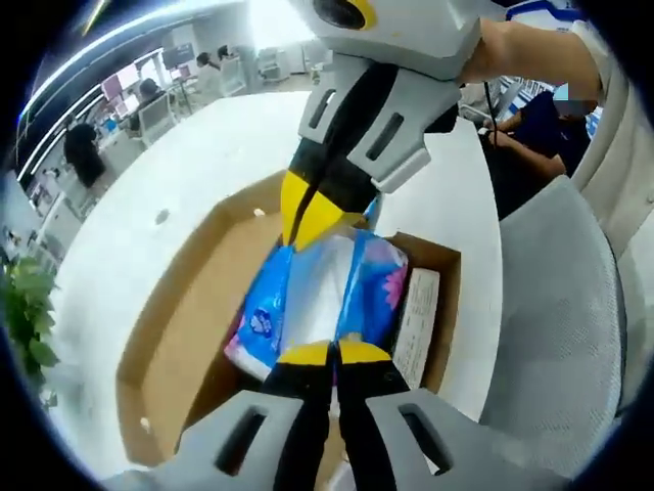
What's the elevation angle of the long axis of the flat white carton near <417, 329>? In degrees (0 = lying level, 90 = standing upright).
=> 0°
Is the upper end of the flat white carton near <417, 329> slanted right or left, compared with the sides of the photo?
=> Right
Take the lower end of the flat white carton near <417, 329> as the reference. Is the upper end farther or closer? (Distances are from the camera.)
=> Farther
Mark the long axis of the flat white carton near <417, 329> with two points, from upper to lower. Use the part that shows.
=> <425, 268> and <403, 387>
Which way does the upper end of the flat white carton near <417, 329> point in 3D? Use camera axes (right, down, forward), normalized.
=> (0.32, -0.80, 0.51)
